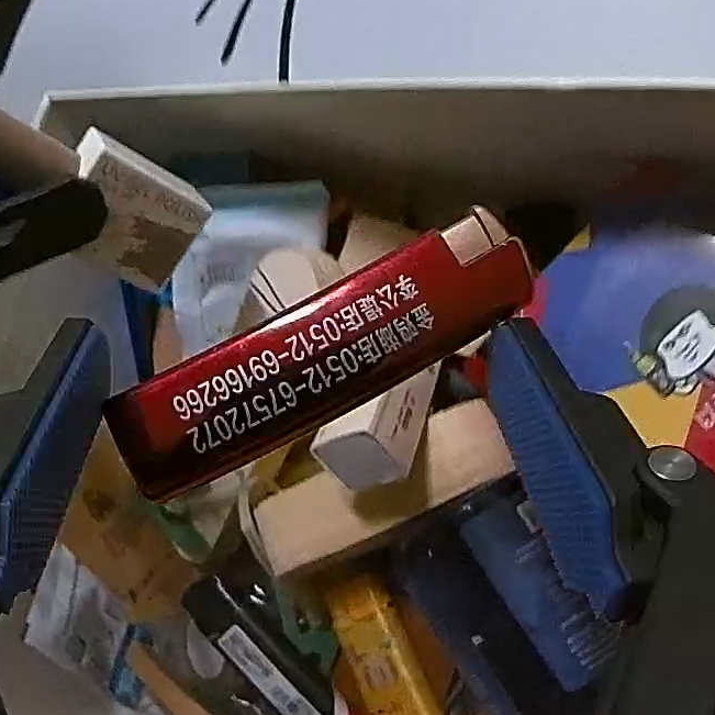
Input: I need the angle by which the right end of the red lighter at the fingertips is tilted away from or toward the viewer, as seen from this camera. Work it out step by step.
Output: Ends: right column 517, row 238; left column 125, row 462
Axis, left to right (right, down, forward): x=0.85, y=-0.51, z=0.12
Result: 5° away from the viewer
